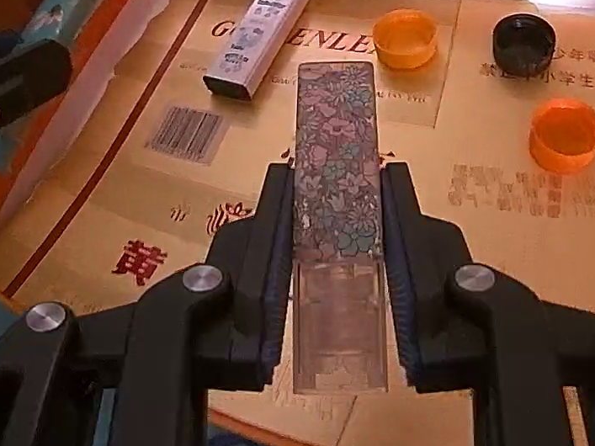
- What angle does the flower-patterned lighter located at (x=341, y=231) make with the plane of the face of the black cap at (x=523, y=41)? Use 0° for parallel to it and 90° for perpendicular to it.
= 4 deg
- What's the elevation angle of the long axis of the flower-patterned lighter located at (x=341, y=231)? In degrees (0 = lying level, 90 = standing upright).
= 10 deg
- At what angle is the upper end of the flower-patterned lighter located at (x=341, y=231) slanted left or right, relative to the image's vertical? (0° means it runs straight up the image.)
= 0 deg
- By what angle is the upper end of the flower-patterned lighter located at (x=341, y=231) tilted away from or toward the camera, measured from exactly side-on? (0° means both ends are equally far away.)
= 12 deg away
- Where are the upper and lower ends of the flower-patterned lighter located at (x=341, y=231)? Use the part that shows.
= (x=340, y=62) and (x=341, y=397)
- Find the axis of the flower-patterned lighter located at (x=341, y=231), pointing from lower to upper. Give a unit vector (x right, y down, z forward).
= x=0.03, y=-0.98, z=0.20
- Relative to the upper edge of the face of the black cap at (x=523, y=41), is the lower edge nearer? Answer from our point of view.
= yes
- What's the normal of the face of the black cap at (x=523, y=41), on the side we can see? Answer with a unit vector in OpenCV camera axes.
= x=-0.30, y=-0.28, z=-0.91
